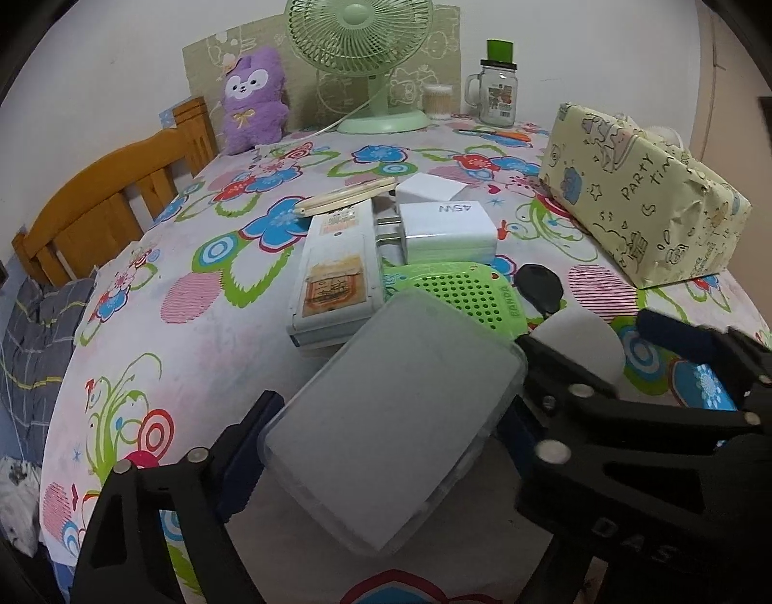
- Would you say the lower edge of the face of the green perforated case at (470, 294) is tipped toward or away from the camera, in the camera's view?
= Toward the camera.
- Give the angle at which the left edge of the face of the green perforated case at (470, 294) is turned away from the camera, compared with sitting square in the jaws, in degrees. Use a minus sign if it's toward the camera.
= 5
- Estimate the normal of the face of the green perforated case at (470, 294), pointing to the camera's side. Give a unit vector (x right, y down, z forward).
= [-0.08, -0.69, -0.72]
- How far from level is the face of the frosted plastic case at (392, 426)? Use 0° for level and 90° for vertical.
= 9 degrees.
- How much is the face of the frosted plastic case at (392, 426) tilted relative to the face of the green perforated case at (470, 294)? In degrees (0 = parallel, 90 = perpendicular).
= 8 degrees.
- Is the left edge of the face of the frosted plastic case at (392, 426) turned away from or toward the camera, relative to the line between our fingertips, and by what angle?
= 6 degrees away from the camera.
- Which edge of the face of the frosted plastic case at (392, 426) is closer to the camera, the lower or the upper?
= The lower edge.
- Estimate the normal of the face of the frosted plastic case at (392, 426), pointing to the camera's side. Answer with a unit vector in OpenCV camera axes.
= [-0.10, -0.58, -0.81]
